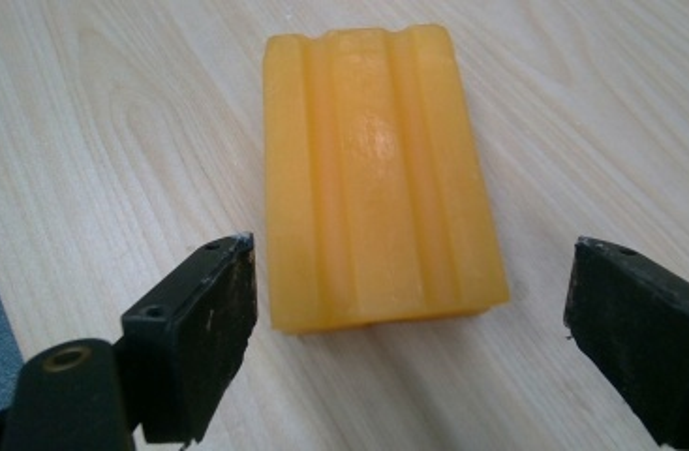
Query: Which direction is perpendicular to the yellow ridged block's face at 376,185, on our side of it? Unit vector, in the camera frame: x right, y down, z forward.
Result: [-0.03, -0.30, -0.95]
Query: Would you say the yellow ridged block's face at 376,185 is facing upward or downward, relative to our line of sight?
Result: up
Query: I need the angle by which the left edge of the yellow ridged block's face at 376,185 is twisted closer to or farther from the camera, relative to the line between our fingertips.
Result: closer by 1 degree
